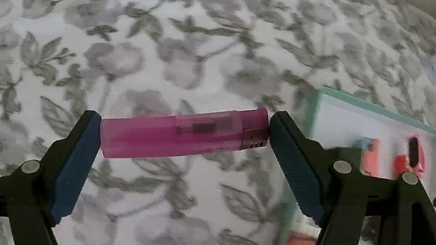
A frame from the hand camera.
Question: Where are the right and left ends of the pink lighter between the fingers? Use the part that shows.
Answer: (269, 125) and (100, 140)

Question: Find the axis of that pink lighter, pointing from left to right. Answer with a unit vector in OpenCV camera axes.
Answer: x=0.99, y=-0.11, z=0.12

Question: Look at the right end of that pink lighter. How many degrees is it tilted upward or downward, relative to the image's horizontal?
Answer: up by 5 degrees

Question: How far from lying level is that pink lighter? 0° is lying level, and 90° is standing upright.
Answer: 7 degrees

